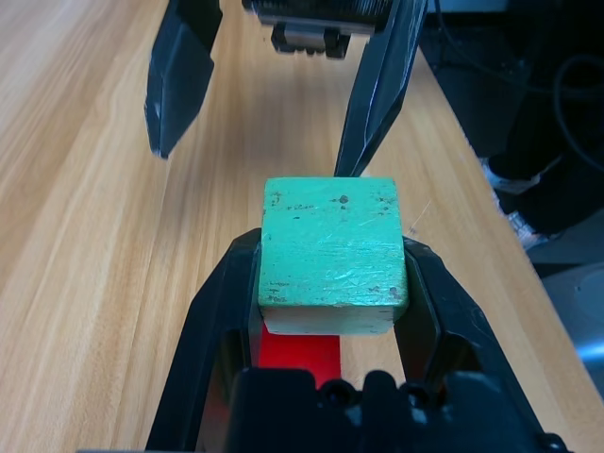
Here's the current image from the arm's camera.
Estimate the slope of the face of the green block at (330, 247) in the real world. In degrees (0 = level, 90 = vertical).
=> 10°
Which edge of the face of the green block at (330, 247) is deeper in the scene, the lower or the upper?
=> The upper edge
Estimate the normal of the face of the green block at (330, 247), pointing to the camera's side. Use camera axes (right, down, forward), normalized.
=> (-0.02, -0.48, -0.87)
